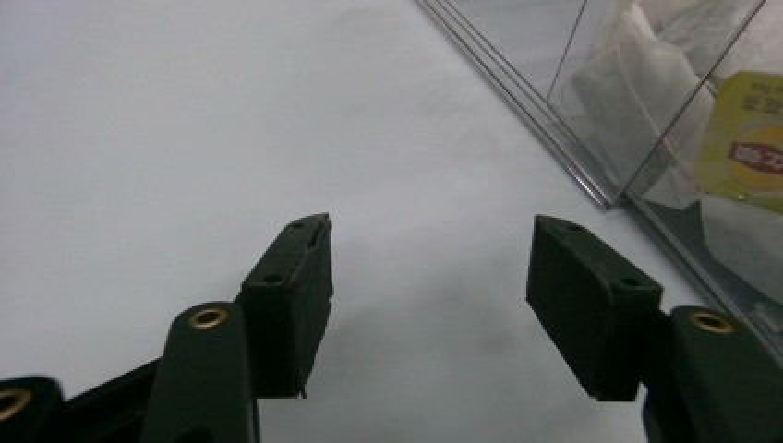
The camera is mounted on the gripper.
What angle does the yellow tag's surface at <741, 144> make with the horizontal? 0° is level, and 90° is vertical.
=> 87°
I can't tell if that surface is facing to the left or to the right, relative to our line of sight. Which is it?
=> to the left
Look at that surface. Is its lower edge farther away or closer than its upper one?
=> farther away
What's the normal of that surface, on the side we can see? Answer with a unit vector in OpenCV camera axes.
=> [-0.92, 0.26, -0.28]
